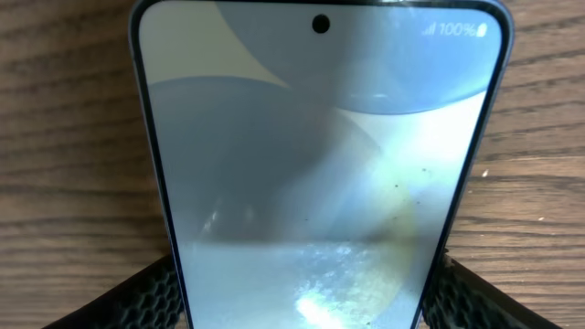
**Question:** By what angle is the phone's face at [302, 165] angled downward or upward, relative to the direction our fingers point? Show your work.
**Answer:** Normal (right, down, forward): (-0.01, 0.44, -0.90)
Fingers: (0.01, -0.44, 0.90)
Result: 0°

